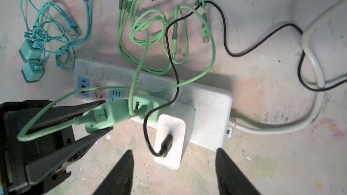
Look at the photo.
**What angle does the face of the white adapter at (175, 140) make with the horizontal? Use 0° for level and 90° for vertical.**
2°

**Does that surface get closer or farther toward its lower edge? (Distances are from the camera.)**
farther

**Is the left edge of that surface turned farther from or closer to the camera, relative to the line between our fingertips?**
farther from the camera

